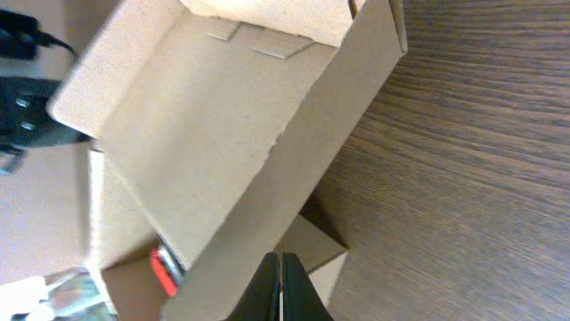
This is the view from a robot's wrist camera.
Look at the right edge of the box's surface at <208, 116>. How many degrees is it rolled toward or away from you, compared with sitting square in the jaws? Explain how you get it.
Normal (right, down, forward): x=-0.46, y=-0.27, z=-0.85
Line between the fingertips: x=1.00, y=0.01, z=0.00
Result: toward me by 28 deg
